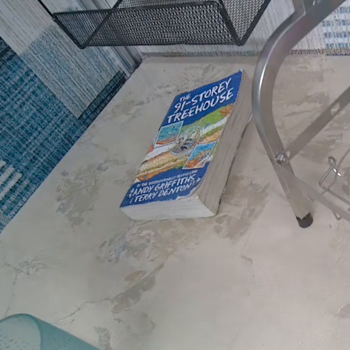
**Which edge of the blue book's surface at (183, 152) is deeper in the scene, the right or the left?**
The left edge

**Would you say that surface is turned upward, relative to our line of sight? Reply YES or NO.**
YES

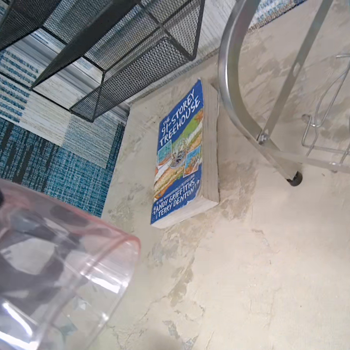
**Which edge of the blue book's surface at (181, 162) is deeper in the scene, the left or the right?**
The left edge

